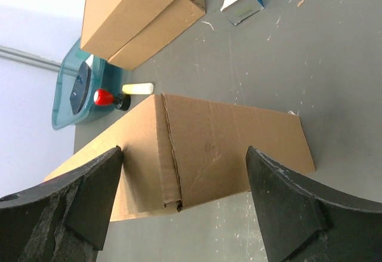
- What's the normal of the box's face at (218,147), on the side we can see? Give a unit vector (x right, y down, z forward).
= [0.65, -0.29, -0.70]
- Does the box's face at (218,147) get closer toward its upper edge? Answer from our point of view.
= no
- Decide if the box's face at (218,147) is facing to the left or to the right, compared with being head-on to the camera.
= right
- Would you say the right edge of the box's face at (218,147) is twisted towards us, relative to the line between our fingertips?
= no
